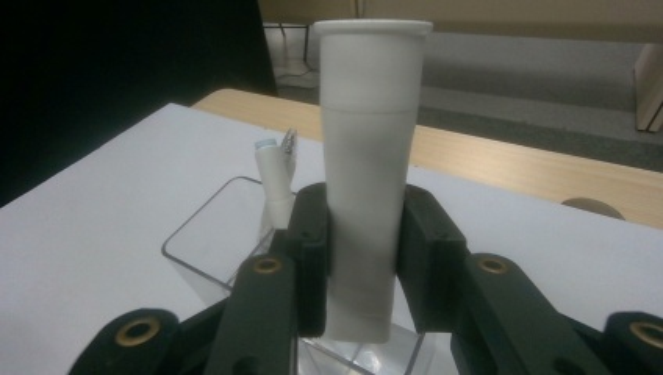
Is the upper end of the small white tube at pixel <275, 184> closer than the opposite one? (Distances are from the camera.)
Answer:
Yes.
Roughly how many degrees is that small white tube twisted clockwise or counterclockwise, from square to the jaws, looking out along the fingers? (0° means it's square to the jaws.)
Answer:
7° counterclockwise.
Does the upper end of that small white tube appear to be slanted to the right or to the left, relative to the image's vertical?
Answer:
To the left.
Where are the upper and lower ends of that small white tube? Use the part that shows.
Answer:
<266, 139> and <283, 228>
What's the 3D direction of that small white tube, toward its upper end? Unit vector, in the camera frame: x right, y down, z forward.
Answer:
(-0.12, -0.92, -0.37)
